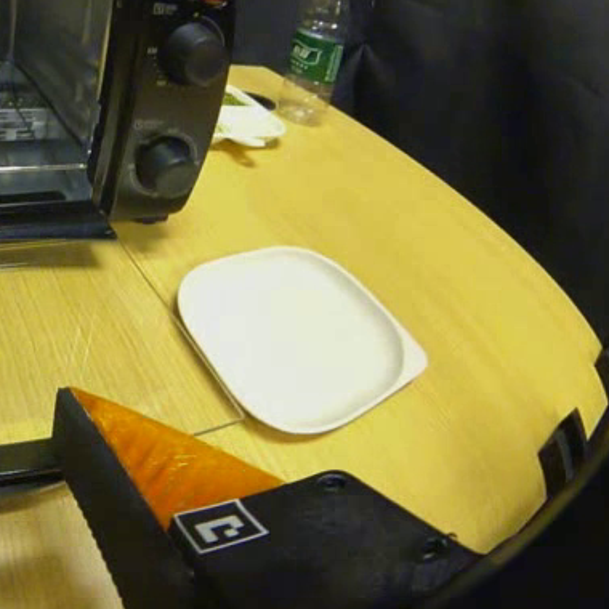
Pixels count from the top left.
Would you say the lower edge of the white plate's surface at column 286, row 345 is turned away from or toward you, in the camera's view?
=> toward
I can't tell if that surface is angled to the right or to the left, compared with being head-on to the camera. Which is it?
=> right
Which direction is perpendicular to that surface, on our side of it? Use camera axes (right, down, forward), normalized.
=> (0.42, -0.67, -0.62)
